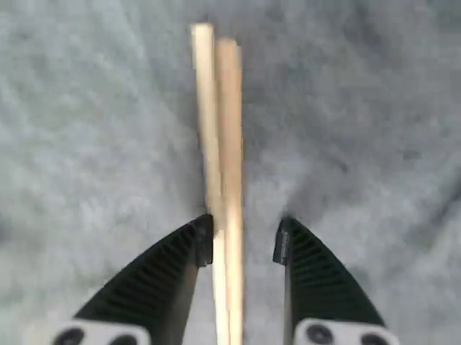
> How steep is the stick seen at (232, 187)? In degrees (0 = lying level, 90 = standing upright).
0°
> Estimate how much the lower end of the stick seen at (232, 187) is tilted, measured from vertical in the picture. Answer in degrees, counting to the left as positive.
-2
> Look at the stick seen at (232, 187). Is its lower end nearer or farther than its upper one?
farther
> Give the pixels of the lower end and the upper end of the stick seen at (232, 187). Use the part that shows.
(237, 344) and (228, 38)
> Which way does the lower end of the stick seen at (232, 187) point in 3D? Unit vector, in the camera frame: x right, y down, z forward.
[0.03, 0.90, 0.44]
